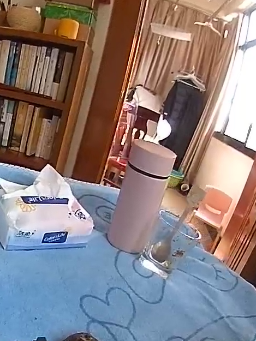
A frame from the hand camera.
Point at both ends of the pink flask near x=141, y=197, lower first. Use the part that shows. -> x=124, y=252 and x=155, y=143
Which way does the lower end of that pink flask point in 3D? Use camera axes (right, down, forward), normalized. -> (-0.24, 0.92, 0.30)
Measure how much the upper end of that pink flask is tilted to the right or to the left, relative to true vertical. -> 7° left
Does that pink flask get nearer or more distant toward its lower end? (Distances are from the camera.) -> more distant
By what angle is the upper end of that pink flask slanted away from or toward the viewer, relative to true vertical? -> 3° toward
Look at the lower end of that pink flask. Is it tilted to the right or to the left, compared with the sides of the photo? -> left
